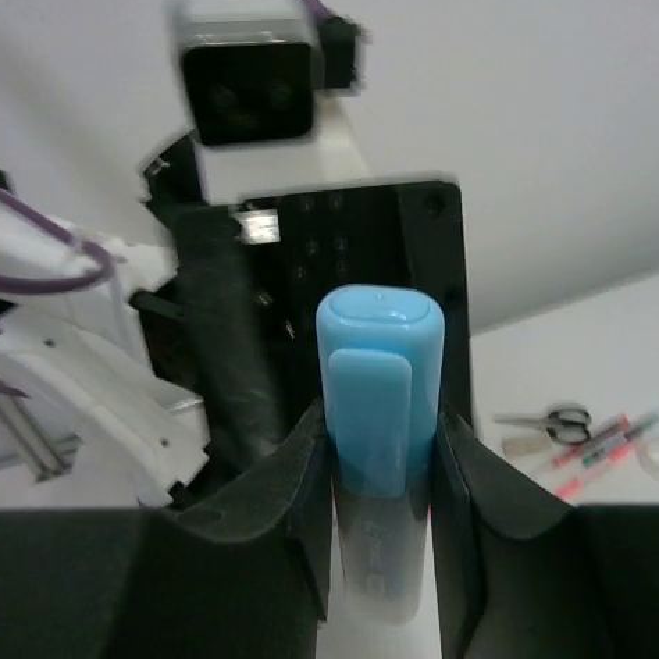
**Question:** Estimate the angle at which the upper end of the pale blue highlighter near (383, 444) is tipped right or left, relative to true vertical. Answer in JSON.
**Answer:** {"direction": "right", "degrees": 11}

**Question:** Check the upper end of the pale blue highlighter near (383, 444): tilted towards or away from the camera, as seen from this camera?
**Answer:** Towards

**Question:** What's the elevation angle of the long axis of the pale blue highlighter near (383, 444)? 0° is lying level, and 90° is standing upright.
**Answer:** 79°

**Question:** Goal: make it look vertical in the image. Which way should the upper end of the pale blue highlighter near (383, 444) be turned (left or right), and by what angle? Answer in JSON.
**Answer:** {"turn": "left", "degrees": 1}

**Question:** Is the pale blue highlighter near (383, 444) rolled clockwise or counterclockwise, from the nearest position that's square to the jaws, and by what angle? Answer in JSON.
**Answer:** {"direction": "clockwise", "degrees": 1}

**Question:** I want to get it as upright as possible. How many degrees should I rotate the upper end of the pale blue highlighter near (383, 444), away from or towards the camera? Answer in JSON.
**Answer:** {"turn": "away", "degrees": 3}

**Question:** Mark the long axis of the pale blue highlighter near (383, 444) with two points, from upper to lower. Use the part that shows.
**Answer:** (386, 285) and (380, 622)

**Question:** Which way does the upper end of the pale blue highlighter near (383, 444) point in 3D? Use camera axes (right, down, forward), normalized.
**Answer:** x=-0.04, y=-0.82, z=-0.57

